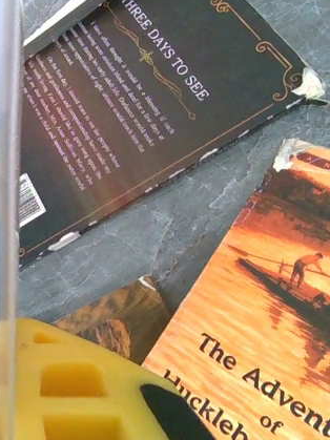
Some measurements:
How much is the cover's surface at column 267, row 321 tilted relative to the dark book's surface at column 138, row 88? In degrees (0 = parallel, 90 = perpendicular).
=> 11 degrees
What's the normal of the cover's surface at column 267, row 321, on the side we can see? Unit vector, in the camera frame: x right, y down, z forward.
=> [-0.17, -0.25, -0.95]
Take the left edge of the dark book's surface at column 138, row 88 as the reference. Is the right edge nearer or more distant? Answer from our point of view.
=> nearer
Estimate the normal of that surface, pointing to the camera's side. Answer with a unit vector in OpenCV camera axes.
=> [-0.12, -0.07, -0.99]
